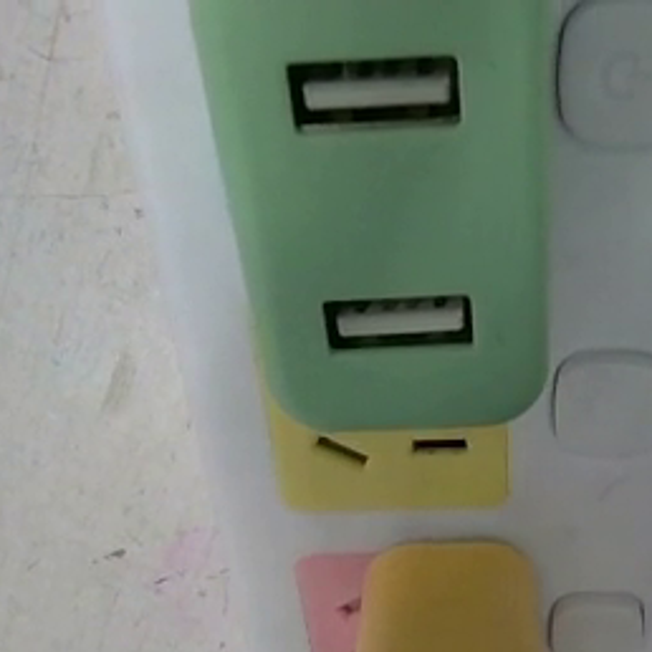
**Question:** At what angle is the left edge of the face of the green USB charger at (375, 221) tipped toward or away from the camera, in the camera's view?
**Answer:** 2 degrees away from the camera.

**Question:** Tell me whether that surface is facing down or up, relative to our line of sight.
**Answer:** Down.

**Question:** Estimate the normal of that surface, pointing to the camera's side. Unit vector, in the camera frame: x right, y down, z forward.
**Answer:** [-0.07, 0.45, -0.89]

